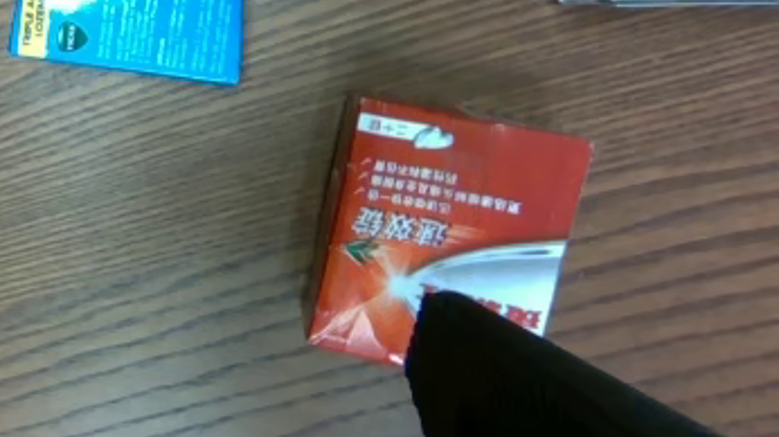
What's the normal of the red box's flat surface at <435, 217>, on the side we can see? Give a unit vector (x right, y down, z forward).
x=0.20, y=0.23, z=-0.95
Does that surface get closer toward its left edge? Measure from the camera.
Yes
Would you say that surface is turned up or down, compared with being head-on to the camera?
Down
